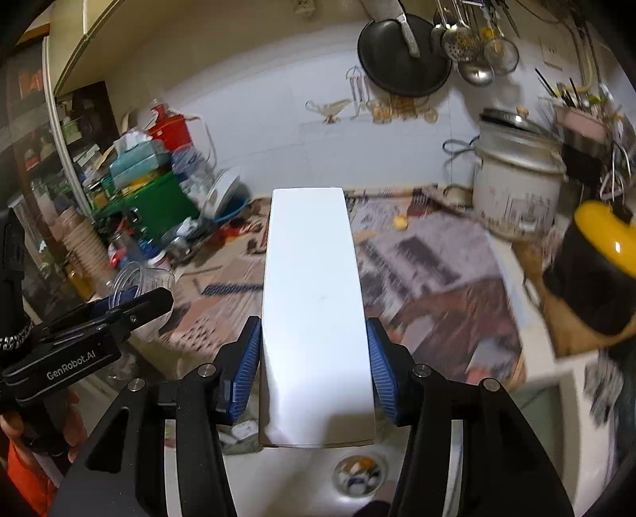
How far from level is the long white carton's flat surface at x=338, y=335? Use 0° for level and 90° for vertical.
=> 23 degrees
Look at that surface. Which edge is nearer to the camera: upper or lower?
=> the lower edge
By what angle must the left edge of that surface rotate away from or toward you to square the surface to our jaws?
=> turn it 3 degrees toward me
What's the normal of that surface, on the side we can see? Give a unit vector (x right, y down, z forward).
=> (-0.02, -0.53, -0.85)
